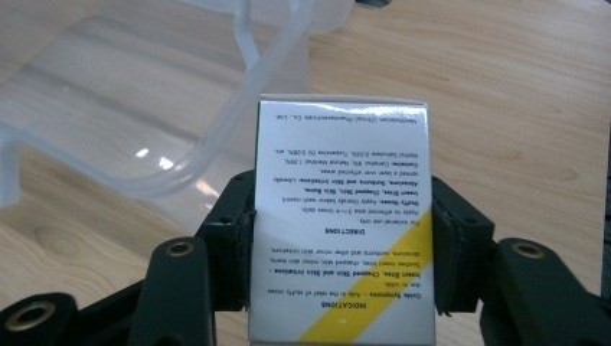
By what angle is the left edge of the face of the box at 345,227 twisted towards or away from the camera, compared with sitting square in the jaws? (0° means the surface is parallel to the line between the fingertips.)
2° away
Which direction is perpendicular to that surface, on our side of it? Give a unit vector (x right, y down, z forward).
x=-0.02, y=-0.22, z=-0.98
